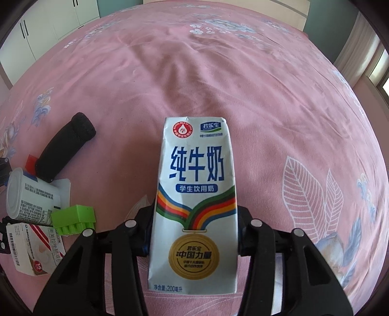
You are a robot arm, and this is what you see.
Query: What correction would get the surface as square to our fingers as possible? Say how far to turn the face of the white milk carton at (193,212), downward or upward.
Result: turn it 43° down
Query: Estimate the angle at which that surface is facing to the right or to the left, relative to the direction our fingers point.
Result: 4° left
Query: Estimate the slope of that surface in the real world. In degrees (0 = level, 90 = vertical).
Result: 7°
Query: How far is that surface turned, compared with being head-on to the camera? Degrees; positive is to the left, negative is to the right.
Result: 3
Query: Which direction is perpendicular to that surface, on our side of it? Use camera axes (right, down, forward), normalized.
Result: x=-0.04, y=-0.48, z=-0.88
